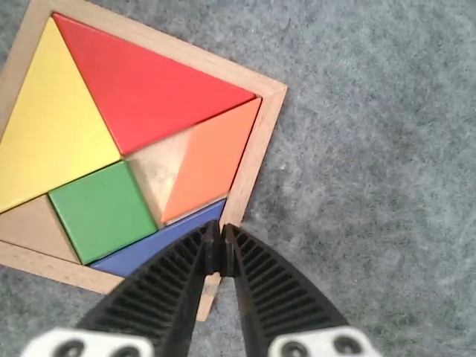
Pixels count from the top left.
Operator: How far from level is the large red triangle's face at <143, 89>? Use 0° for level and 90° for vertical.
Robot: 2 degrees.
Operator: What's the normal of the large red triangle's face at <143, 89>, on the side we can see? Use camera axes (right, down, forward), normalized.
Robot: (0.15, -0.01, -0.99)
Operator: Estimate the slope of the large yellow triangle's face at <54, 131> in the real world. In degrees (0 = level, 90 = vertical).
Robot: 3 degrees.
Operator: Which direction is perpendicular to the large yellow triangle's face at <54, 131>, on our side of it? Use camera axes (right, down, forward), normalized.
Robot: (0.13, 0.00, -0.99)
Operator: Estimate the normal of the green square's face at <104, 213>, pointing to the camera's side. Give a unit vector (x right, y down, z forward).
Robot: (0.13, 0.01, -0.99)
